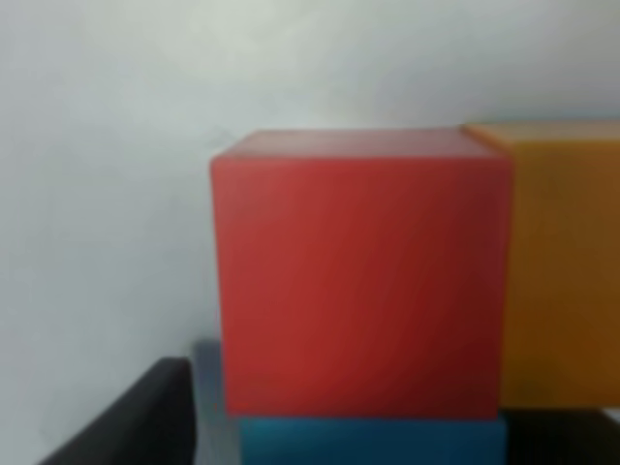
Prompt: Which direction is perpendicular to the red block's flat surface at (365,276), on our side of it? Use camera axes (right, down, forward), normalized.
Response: [-0.05, 0.28, -0.96]

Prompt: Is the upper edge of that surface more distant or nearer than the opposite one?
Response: Nearer

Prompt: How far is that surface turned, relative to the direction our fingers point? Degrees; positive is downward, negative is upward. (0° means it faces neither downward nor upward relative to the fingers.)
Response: -6

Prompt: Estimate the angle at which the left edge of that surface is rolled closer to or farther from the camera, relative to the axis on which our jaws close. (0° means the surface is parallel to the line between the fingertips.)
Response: 3° farther from the camera

